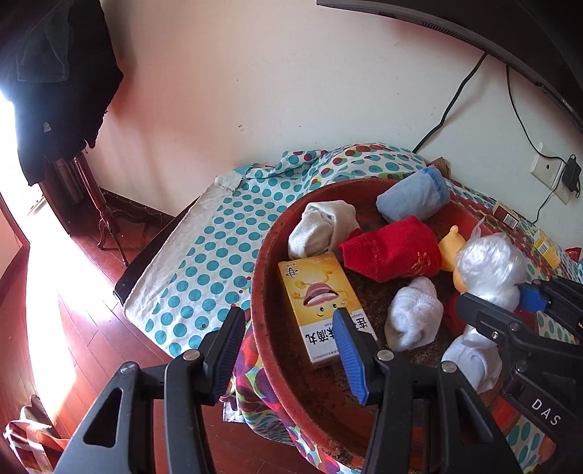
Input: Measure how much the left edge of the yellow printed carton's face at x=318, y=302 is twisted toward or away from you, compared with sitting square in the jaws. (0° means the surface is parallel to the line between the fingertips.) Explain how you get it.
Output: Normal (right, down, forward): (0.05, -0.71, -0.70)
Line between the fingertips: (1.00, 0.01, 0.03)
Result: 1° toward
